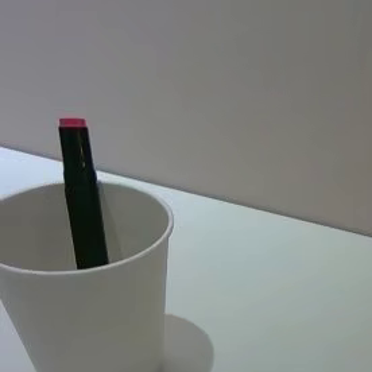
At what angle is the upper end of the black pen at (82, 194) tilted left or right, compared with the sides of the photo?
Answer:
Left by 9°
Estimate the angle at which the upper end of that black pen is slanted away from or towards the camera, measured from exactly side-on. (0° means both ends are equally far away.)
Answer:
Towards the camera by 2°
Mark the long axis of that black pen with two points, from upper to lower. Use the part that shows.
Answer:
(70, 119) and (93, 267)
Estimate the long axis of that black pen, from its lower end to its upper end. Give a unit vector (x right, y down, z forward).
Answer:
x=-0.09, y=-1.00, z=-0.02
